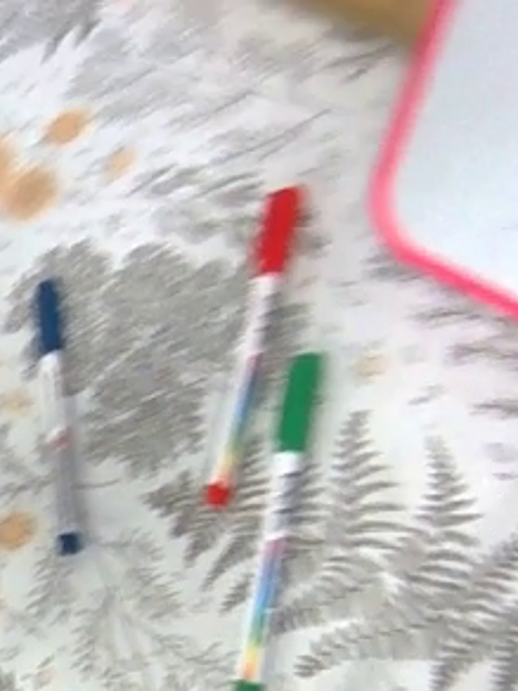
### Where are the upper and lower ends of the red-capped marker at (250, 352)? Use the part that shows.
(286, 187) and (217, 506)

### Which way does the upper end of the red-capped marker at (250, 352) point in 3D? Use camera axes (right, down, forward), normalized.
x=0.15, y=-0.92, z=0.35

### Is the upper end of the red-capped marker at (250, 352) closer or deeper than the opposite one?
deeper

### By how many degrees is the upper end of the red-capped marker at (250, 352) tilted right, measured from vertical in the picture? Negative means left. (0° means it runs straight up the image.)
12

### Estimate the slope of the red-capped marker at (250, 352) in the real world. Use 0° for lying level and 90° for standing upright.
3°

